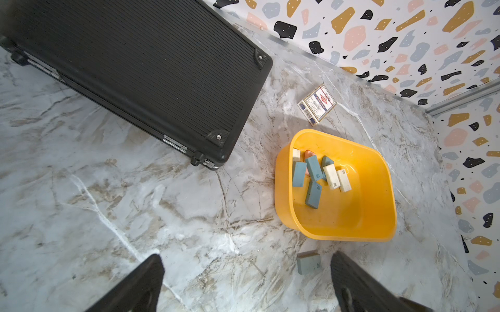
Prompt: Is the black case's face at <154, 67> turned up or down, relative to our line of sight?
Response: Up

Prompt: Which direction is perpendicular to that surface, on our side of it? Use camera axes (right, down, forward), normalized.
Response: x=0.38, y=-0.26, z=-0.89

